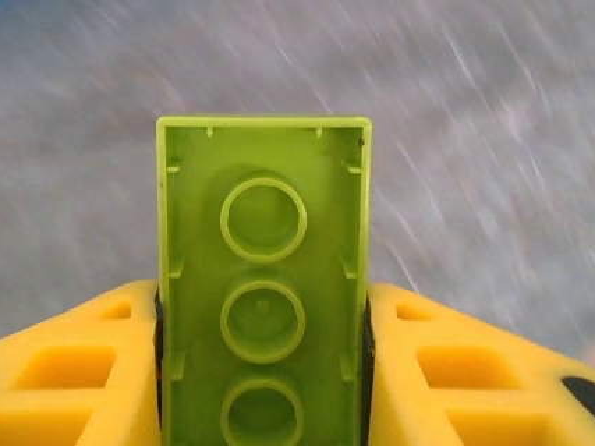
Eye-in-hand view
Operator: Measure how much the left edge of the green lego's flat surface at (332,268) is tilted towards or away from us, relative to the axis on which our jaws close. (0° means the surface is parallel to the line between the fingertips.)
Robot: towards us by 1 degree
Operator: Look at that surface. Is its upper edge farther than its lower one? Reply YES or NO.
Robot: NO
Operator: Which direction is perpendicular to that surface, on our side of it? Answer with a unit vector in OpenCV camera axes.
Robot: x=0.06, y=0.20, z=-0.98
